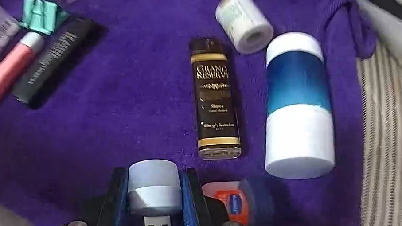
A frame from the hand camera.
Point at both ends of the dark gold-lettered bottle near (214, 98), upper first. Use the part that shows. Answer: (204, 36) and (221, 160)
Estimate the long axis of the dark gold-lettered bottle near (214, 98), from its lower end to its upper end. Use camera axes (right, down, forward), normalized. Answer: x=-0.09, y=-0.89, z=0.46
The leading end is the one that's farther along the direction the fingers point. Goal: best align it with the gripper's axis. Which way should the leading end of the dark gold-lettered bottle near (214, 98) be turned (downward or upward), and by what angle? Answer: Turn it downward by 46 degrees.
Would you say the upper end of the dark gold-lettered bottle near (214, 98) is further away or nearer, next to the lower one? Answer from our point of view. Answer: Further away.
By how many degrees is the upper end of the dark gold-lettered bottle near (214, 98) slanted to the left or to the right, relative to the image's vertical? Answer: To the left by 8 degrees.
